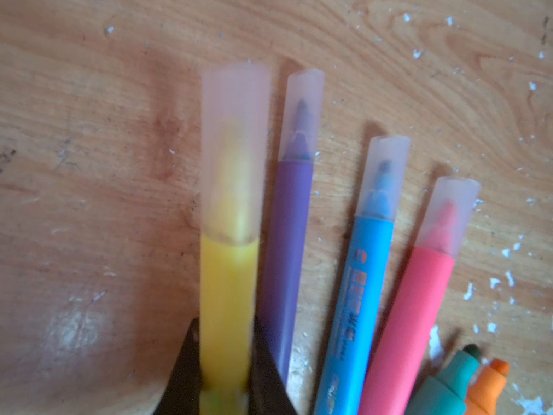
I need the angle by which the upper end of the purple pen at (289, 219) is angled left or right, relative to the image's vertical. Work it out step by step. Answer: Ends: upper (309, 68); lower (267, 378)
Result: 8° right
